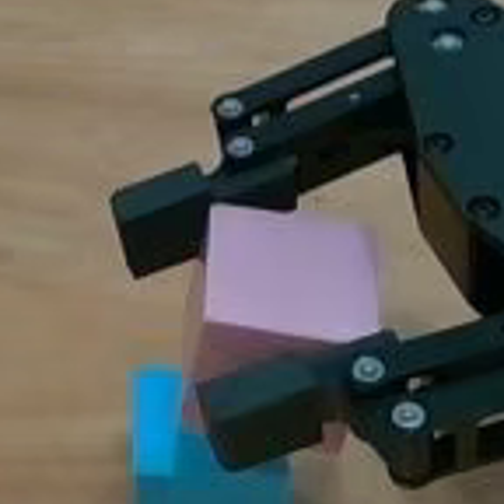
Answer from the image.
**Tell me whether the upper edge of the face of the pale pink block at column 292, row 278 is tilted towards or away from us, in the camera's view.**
Away from us.

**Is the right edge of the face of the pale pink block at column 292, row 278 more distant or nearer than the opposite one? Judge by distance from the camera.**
More distant.

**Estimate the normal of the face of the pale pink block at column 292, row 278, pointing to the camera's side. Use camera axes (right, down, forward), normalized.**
x=0.11, y=-0.74, z=-0.66

